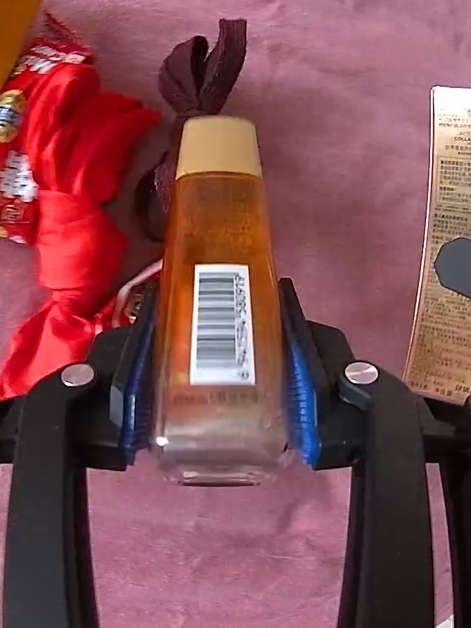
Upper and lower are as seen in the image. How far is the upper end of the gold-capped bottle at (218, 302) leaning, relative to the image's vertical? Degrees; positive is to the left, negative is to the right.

0

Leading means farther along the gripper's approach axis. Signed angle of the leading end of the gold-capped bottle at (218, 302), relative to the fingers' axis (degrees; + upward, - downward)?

28

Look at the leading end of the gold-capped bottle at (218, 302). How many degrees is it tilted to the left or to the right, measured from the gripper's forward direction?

0 degrees

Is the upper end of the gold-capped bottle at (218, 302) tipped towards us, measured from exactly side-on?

no

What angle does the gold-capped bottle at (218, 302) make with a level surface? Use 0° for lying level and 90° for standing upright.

31 degrees

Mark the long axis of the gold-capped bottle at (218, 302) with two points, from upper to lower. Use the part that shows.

(218, 117) and (218, 484)

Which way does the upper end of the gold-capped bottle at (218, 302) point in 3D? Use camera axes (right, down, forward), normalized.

(-0.03, -0.87, 0.50)

